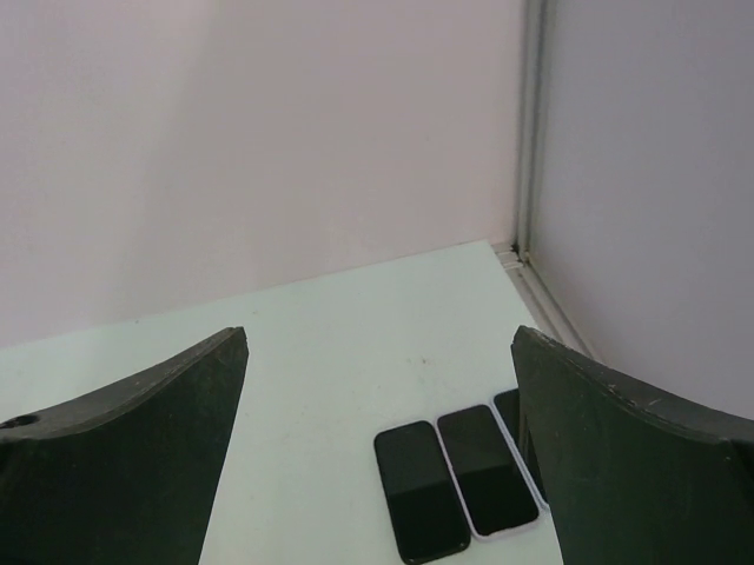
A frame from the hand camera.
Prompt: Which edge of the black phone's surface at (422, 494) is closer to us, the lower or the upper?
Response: lower

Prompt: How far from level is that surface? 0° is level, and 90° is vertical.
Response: 2°

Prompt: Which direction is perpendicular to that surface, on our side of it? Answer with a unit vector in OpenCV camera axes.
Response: x=-0.19, y=-0.72, z=-0.66

